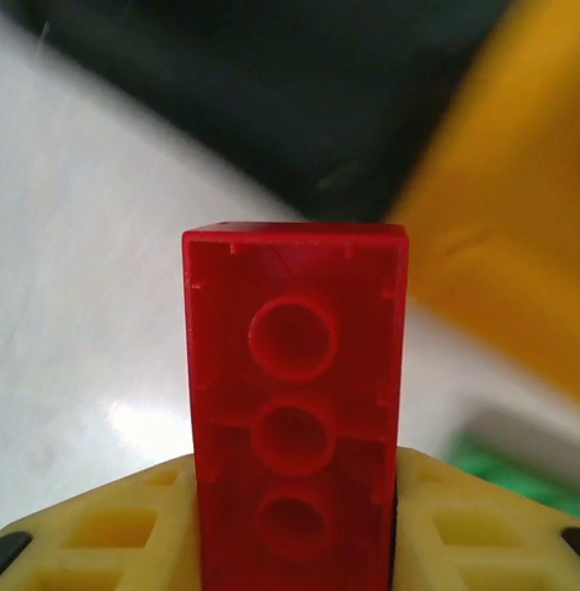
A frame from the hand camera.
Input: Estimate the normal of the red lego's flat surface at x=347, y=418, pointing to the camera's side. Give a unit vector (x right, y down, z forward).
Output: [-0.15, 0.15, -0.98]
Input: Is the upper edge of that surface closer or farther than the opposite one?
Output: closer
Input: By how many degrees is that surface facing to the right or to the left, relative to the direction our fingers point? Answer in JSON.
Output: {"direction": "left", "degrees": 9}
